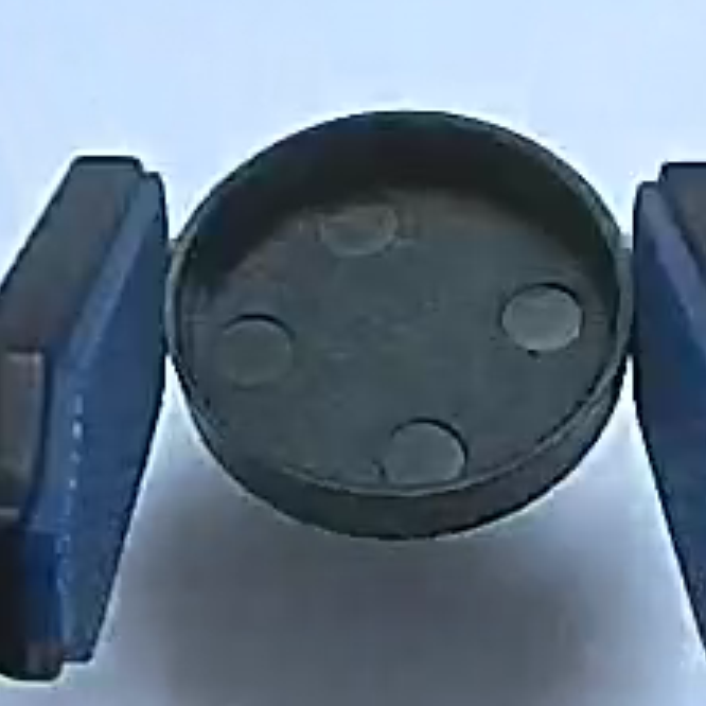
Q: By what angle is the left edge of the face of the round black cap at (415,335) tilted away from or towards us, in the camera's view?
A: Away by 1 degree.
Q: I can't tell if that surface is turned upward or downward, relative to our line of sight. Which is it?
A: Up.
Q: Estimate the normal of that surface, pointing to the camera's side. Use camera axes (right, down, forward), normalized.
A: (-0.04, -0.40, -0.91)
